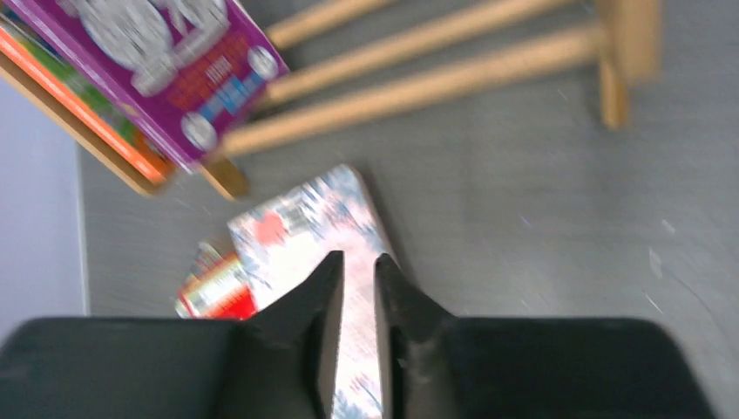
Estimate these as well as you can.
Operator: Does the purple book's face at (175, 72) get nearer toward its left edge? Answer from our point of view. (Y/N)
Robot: Y
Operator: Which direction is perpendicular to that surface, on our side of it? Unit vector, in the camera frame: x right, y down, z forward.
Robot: (0.81, 0.15, -0.57)
